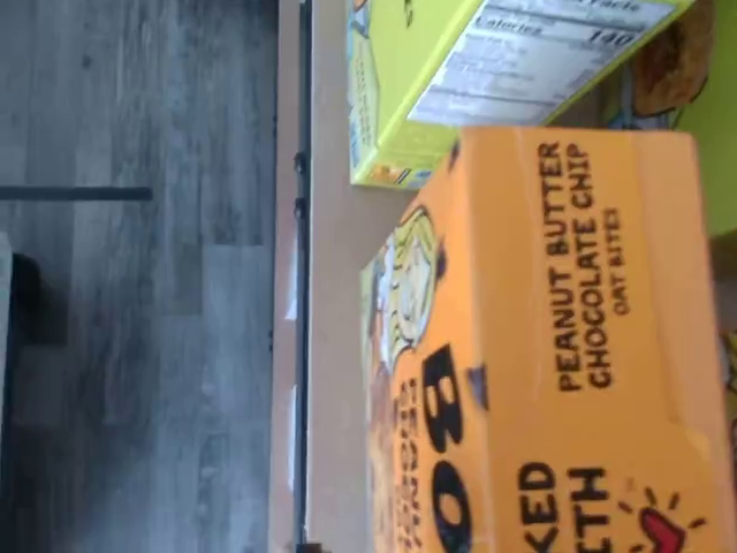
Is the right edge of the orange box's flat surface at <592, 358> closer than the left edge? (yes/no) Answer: No.
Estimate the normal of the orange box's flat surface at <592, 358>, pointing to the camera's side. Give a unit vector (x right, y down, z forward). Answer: (0.10, -0.17, -0.98)
